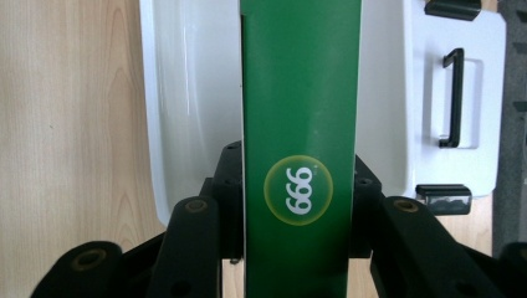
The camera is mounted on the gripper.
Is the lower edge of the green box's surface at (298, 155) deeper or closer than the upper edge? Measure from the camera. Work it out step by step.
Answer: Normal (right, down, forward): (-0.01, 0.17, -0.99)
Result: deeper
